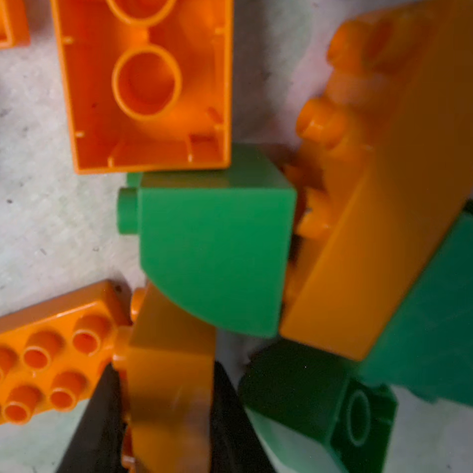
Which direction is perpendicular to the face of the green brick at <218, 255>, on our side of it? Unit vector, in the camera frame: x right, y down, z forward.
x=0.15, y=0.47, z=-0.87
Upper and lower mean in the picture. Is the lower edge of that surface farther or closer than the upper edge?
farther
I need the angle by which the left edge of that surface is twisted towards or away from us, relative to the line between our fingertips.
4 degrees away
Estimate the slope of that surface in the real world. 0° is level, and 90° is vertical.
2 degrees
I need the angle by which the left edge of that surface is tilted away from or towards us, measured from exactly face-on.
7 degrees towards
